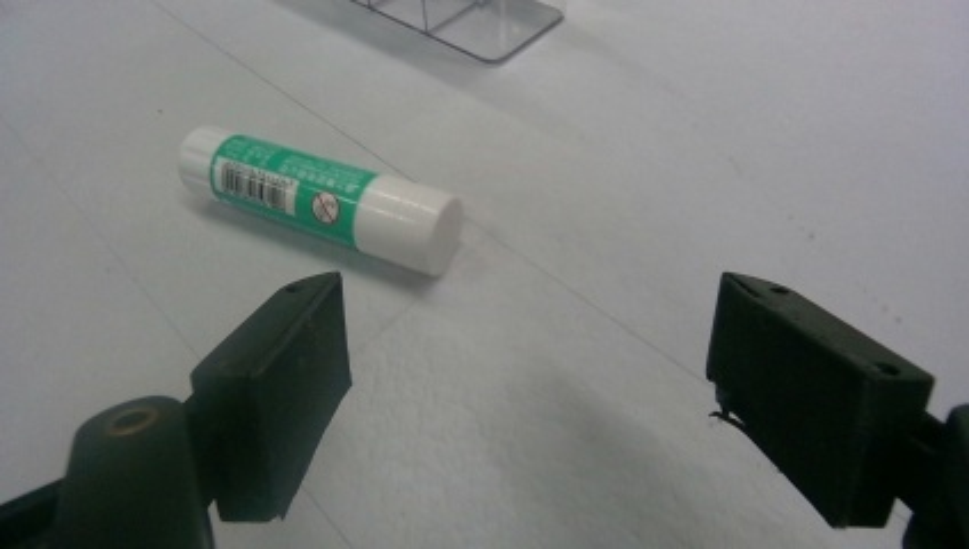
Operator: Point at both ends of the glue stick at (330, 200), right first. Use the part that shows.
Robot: (459, 239) and (179, 154)
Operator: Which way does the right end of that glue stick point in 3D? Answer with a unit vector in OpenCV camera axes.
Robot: (0.93, 0.30, -0.23)
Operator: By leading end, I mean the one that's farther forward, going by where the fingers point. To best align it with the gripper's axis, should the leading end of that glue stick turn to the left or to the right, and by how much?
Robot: Turn it 71° right.
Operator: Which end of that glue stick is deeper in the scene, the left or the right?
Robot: Left.
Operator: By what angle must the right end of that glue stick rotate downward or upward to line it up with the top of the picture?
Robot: Turn it 17° up.
